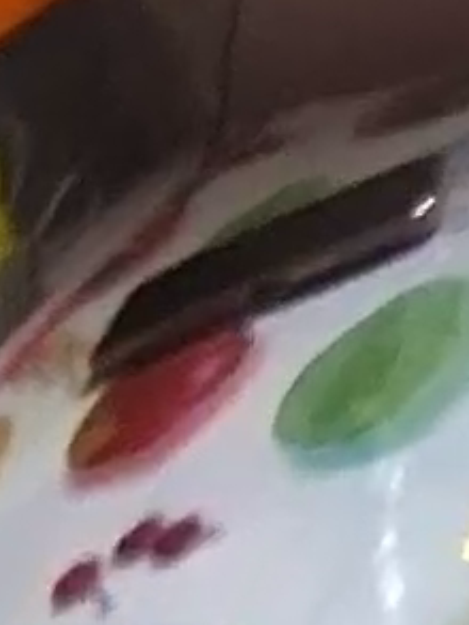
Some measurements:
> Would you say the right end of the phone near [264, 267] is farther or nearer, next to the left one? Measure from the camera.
Nearer.
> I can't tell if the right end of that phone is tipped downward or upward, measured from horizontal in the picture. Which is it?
Upward.
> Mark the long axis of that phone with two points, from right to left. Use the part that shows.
[451, 191] and [83, 353]
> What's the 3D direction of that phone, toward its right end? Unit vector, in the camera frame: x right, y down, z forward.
x=0.86, y=-0.32, z=-0.40
